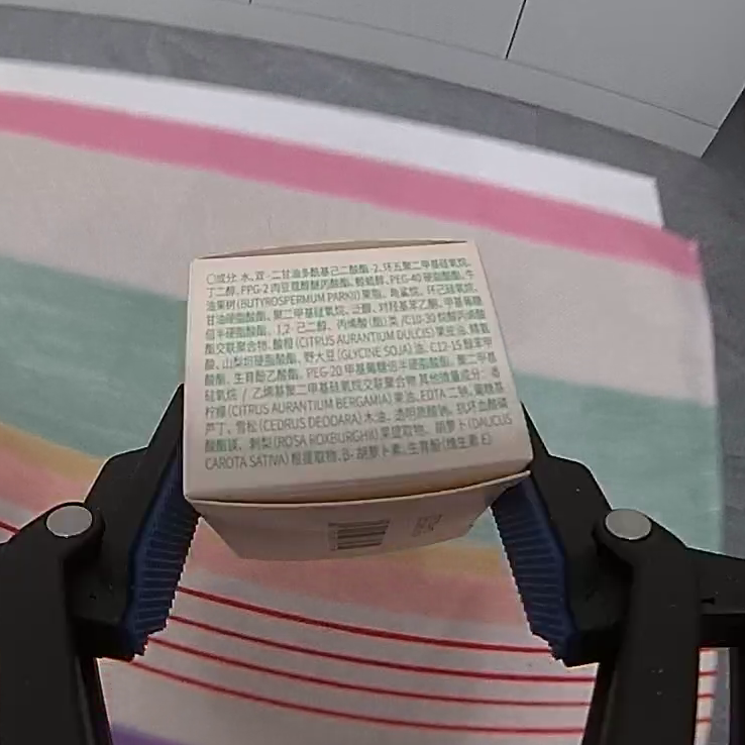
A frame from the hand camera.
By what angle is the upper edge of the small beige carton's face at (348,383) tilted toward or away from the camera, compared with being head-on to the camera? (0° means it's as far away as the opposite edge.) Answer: away from the camera by 23 degrees
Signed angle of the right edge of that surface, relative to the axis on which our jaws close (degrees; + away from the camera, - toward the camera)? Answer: 1
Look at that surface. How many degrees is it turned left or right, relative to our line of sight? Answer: right by 2 degrees
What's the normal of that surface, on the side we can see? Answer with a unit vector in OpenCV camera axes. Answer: x=0.06, y=-0.41, z=-0.91
